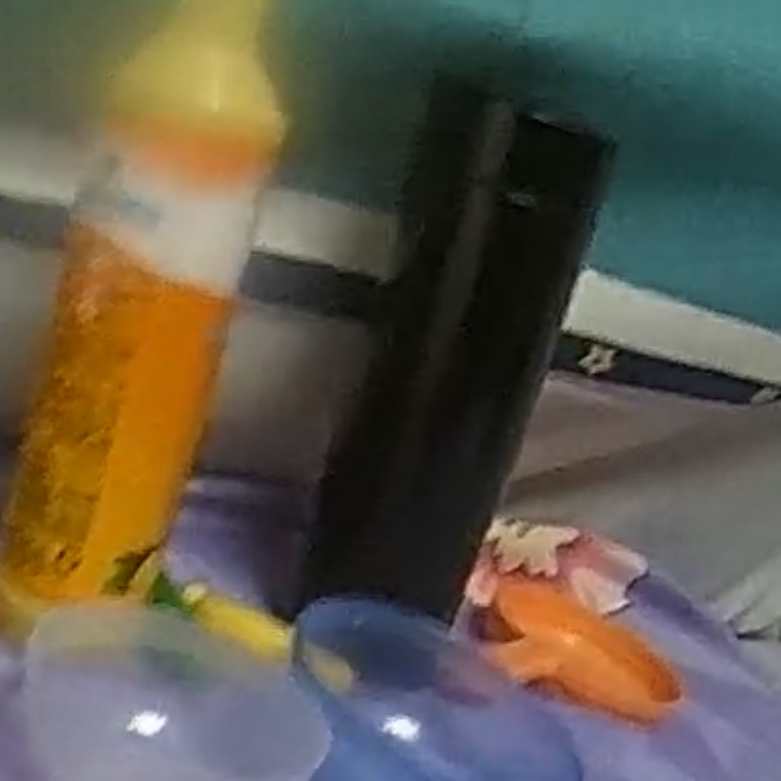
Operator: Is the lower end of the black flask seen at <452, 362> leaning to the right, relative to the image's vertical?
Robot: nope
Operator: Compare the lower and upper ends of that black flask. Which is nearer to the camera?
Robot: the upper end
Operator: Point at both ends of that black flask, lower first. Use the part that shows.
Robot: <356, 633> and <533, 93>
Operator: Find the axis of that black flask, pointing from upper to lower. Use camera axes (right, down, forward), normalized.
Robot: (-0.33, 0.92, 0.21)
